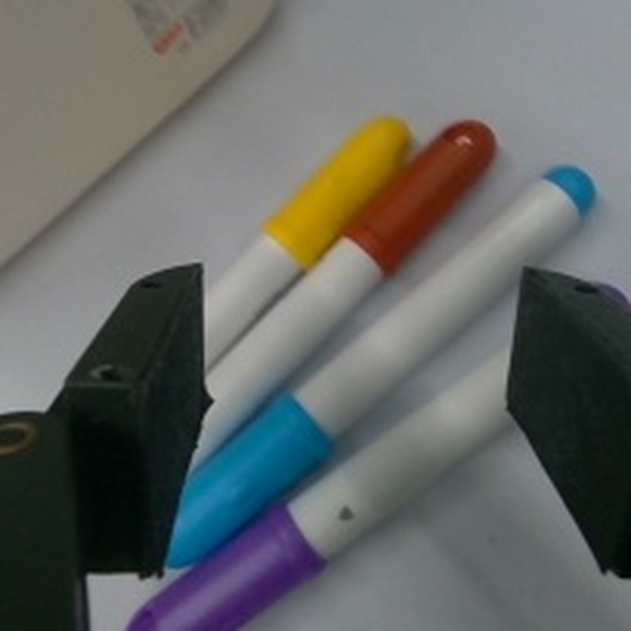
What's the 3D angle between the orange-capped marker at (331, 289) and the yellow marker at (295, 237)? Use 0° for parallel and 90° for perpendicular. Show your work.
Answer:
Ends: lower (177, 449); upper (486, 128)
Axis, upper to lower (right, down, forward): (-0.69, 0.72, -0.11)
Other ends: upper (402, 123); lower (190, 350)
Other axis, lower to upper: (0.67, -0.74, 0.09)
Result: 2°
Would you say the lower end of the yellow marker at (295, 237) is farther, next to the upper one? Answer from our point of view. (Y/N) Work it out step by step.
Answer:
Ends: lower (190, 350); upper (402, 123)
Axis, upper to lower (right, down, forward): (-0.67, 0.74, -0.09)
Result: N
